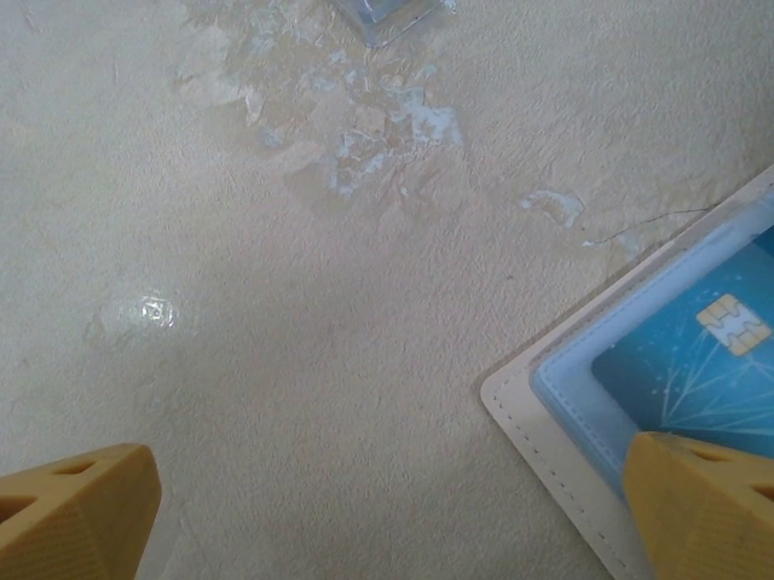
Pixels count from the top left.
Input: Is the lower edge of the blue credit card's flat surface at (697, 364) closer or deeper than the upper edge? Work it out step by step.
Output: Normal (right, down, forward): x=-0.35, y=-0.33, z=-0.88
Result: closer
